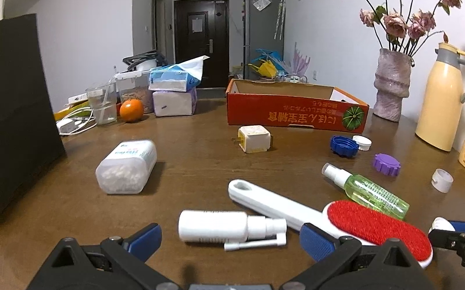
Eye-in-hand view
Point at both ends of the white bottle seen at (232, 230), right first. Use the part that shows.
(286, 234) and (178, 223)
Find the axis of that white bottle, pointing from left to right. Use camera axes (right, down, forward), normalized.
x=0.99, y=0.14, z=0.06
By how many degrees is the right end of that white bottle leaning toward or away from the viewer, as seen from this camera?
7° away
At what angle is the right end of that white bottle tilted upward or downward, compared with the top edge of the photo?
6° down
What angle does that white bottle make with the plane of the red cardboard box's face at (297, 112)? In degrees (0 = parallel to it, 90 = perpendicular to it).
2°
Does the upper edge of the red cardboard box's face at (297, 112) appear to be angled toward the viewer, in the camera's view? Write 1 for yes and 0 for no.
1
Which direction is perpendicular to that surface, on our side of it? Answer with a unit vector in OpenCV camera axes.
x=-0.05, y=0.46, z=-0.89
